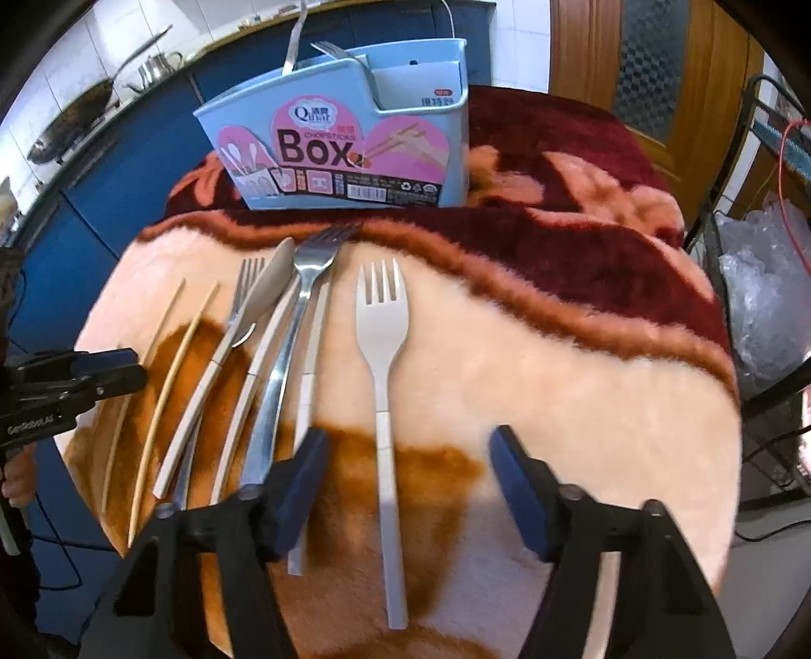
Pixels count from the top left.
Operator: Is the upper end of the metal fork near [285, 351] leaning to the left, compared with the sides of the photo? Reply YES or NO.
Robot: NO
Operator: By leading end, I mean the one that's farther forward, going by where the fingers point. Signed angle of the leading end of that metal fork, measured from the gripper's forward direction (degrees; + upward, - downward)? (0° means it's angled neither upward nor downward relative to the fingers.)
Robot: 55
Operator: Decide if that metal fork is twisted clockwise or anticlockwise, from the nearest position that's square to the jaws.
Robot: clockwise
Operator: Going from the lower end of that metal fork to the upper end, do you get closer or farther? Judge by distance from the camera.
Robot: farther
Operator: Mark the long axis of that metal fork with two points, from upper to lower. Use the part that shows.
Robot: [331, 217] and [254, 490]
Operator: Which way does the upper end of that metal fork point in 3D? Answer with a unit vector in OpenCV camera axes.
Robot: (0.16, -0.90, 0.40)
